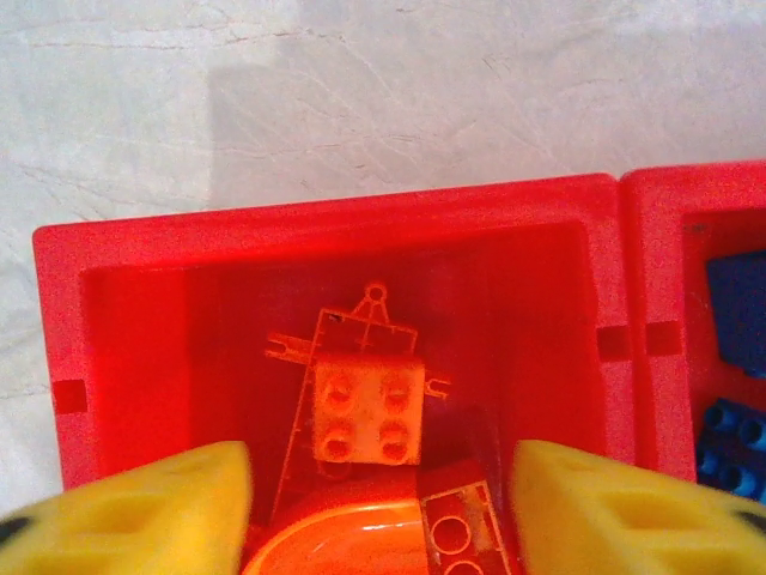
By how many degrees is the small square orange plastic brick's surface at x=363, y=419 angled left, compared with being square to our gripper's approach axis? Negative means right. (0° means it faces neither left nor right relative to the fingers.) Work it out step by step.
Normal (right, down, forward): [0.00, 0.04, -1.00]
Fingers: [-0.02, -0.44, 0.90]
Result: 1

